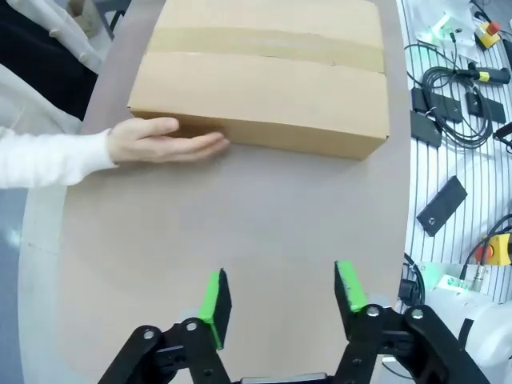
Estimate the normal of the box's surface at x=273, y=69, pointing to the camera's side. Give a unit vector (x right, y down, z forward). x=-0.02, y=-0.11, z=-0.99
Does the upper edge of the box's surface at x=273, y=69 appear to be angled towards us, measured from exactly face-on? No.
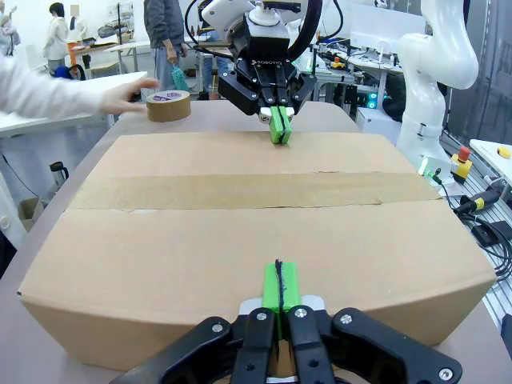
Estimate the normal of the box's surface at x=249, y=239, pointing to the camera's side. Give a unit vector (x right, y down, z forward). x=0.03, y=-0.81, z=-0.59
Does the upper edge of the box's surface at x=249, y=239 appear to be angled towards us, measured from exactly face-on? No.
